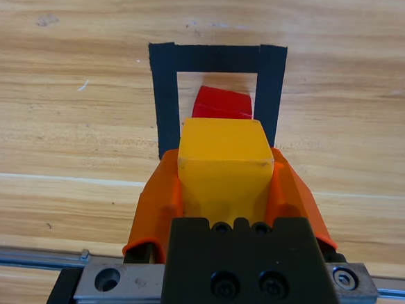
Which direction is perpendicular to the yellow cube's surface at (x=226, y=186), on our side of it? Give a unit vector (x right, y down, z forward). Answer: x=-0.04, y=0.46, z=-0.89
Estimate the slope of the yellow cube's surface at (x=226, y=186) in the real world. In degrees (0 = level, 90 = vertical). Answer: 5 deg
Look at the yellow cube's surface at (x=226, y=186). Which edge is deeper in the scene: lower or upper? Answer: lower
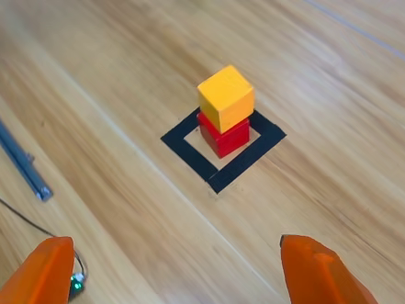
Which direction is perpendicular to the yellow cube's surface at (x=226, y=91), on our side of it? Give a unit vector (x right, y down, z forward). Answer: x=-0.11, y=-0.50, z=-0.86
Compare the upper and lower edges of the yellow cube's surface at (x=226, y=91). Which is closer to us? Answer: lower
